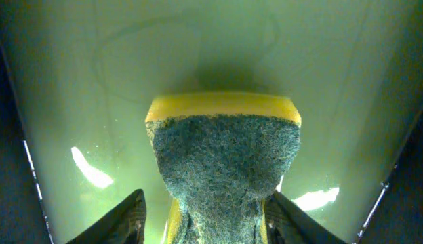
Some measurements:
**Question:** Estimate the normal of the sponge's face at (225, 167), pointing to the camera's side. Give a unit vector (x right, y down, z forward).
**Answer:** (0.02, 0.42, -0.91)

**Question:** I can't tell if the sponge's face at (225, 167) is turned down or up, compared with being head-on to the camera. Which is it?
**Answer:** down

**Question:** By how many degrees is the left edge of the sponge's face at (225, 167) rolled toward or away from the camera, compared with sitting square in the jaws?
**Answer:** 1 degree toward the camera

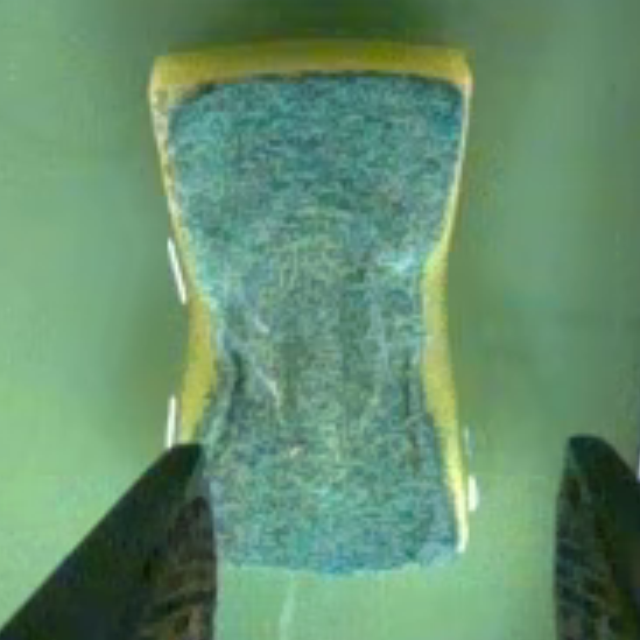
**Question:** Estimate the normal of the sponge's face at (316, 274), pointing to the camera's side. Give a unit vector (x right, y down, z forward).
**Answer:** (-0.01, 0.35, -0.94)

